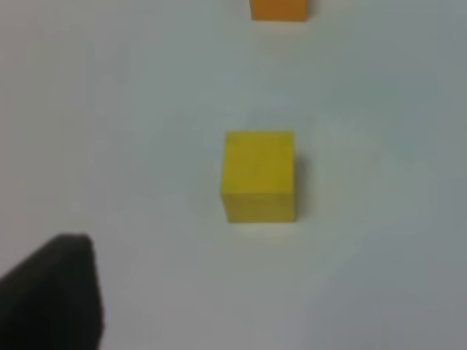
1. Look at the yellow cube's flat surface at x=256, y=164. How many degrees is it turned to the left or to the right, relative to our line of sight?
To the left by 3 degrees.
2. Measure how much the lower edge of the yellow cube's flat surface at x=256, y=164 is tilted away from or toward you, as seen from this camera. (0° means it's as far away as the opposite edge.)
Toward me by 28 degrees.
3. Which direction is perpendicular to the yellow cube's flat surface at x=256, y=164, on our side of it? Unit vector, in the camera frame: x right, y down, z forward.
(-0.08, -0.46, -0.88)
